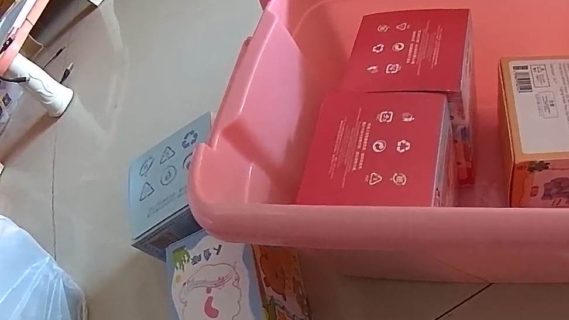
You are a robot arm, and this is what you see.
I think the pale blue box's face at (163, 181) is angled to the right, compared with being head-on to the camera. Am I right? Nope
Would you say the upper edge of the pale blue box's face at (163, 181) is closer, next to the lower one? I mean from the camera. Nope
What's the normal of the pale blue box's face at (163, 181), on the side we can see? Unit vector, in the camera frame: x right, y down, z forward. x=-0.43, y=-0.50, z=-0.75
